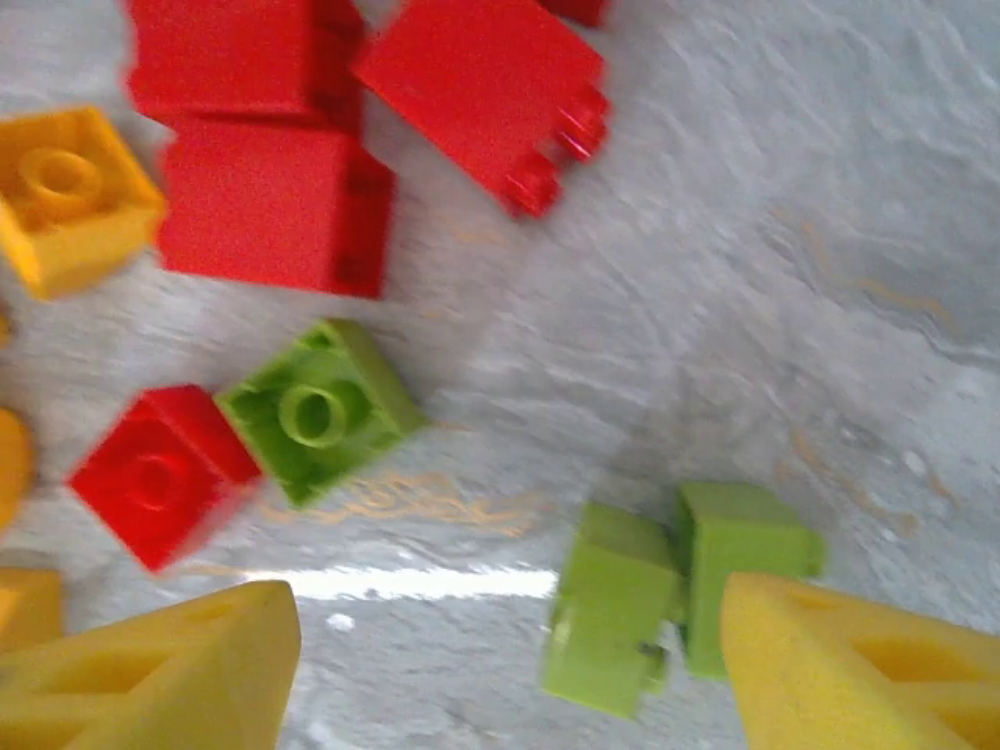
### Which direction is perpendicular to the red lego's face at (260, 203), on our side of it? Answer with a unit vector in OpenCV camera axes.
x=-0.15, y=0.09, z=-0.99

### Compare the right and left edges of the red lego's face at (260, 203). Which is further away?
left

